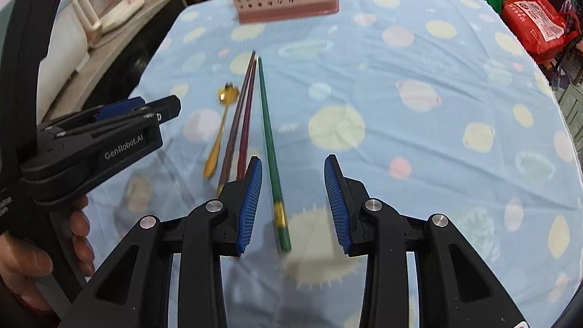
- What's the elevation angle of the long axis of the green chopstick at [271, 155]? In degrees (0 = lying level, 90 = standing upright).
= 0°
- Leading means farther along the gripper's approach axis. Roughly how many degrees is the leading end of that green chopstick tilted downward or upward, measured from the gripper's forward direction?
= up by 32°
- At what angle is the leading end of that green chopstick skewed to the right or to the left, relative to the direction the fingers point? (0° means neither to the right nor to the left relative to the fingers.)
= left by 12°
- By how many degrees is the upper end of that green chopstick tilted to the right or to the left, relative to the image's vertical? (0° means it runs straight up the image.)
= left by 8°
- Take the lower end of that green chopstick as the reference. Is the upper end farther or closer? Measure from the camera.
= farther
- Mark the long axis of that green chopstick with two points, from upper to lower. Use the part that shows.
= [259, 57] and [286, 252]
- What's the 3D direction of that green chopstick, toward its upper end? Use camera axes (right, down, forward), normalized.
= [-0.17, -0.86, 0.47]
